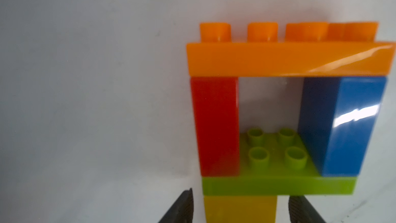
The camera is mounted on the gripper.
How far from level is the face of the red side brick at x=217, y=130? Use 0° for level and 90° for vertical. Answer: 2°.
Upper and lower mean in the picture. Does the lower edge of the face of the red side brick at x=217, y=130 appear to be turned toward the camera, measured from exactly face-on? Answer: No.
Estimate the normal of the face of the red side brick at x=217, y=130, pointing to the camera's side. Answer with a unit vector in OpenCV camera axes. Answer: (-0.20, 0.41, -0.89)
